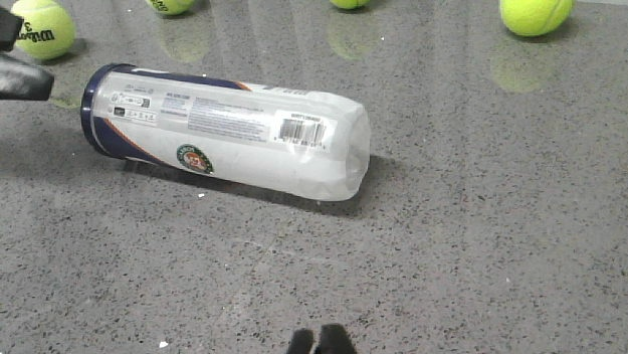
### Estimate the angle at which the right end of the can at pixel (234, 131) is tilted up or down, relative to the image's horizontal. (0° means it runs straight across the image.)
12 deg down.

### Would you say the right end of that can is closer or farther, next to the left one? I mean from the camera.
Closer.

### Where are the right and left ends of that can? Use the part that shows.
(369, 159) and (82, 99)

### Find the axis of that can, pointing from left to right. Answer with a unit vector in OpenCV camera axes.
(0.90, 0.20, -0.39)

